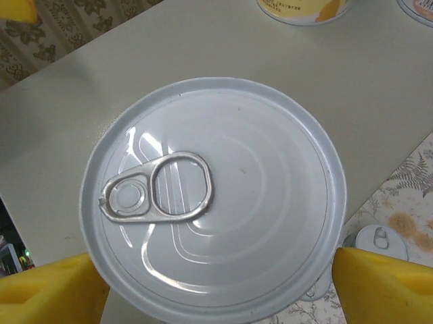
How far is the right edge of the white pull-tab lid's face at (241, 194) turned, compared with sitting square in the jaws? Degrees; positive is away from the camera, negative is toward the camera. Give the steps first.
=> Normal (right, down, forward): (-0.04, -0.33, -0.94)
Line between the fingertips: (1.00, -0.02, -0.01)
Result: -2
